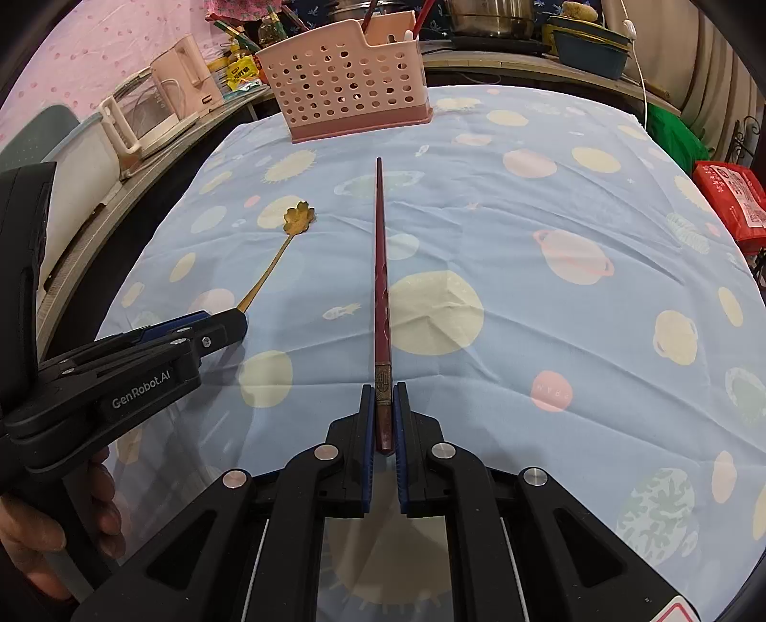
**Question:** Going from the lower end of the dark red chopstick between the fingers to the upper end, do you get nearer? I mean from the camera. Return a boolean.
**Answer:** false

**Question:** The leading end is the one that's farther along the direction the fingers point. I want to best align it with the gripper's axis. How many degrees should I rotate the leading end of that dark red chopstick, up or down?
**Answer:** turn it 40° down

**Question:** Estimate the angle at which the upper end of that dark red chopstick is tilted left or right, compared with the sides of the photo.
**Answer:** 1° left

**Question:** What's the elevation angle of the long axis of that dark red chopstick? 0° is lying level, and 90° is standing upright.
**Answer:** 2°

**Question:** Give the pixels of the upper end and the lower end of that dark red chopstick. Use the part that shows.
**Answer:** 379,157 and 385,454

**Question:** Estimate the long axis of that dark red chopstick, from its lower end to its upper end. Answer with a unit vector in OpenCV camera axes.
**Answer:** (-0.02, -0.80, 0.60)

